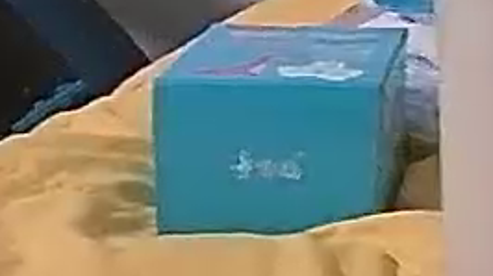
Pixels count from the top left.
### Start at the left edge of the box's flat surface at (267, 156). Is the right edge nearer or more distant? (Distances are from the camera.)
nearer

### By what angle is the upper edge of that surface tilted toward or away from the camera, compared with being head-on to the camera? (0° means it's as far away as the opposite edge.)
7 deg toward the camera

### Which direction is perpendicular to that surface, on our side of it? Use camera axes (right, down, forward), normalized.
[-0.19, 0.10, -0.98]

